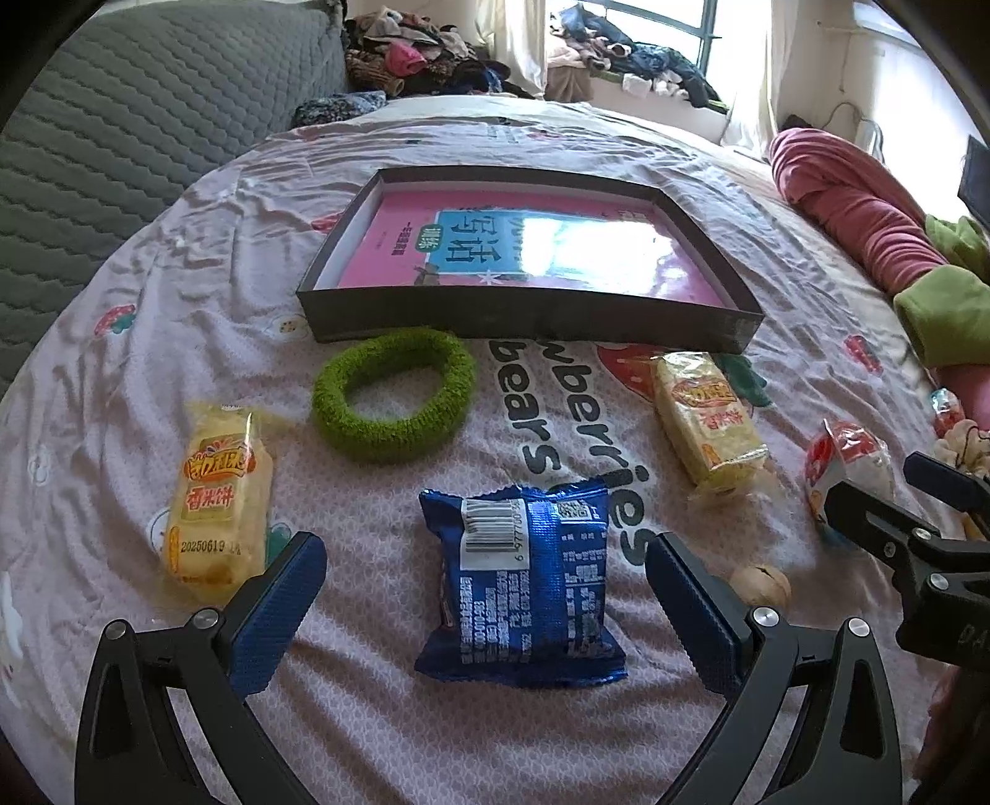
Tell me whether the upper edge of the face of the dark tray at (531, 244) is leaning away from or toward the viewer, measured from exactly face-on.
Away

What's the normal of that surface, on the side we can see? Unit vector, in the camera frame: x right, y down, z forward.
(0.05, -0.62, -0.78)

